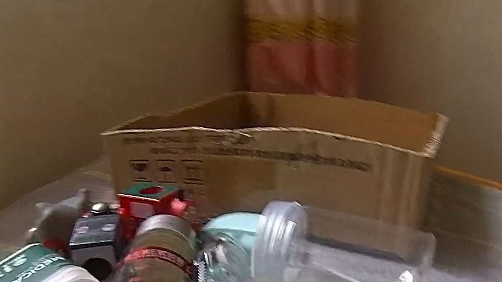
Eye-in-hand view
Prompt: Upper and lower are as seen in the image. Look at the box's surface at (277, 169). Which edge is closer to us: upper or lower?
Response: upper

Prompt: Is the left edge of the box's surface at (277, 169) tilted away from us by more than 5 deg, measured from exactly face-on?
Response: yes

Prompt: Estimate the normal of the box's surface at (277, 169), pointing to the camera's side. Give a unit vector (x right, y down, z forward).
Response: x=-0.43, y=0.22, z=-0.88

